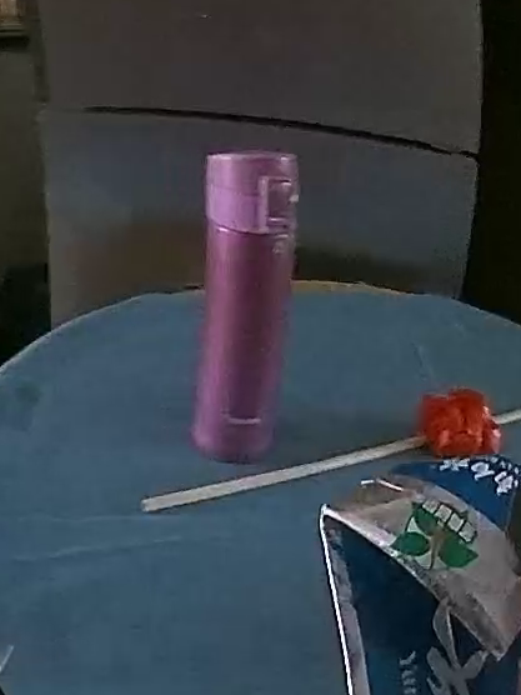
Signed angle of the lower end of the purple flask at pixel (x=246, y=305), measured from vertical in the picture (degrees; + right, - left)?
-2
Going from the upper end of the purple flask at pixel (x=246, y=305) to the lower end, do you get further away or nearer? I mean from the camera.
Further away
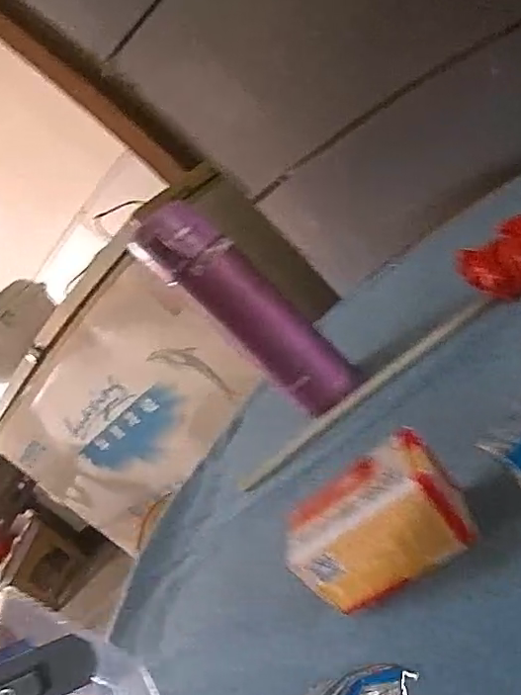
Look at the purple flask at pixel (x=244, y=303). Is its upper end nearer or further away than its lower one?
Nearer
